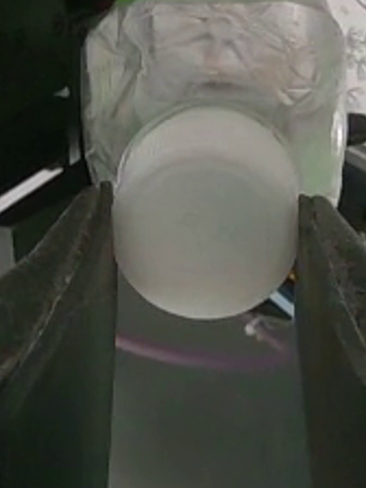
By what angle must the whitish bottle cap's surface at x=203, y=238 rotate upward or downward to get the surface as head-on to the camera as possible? Turn it 24 degrees upward
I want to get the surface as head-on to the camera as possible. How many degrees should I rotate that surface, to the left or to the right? Turn it 2 degrees to the right
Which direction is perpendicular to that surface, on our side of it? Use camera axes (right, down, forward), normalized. x=-0.06, y=0.41, z=-0.91
